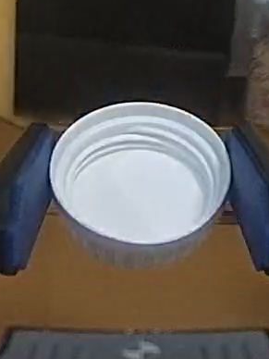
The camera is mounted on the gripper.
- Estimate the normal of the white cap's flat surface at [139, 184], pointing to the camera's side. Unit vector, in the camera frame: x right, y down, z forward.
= (0.03, -0.56, -0.83)
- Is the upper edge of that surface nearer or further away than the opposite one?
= Further away.
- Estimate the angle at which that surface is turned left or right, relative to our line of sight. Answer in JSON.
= {"direction": "right", "degrees": 2}
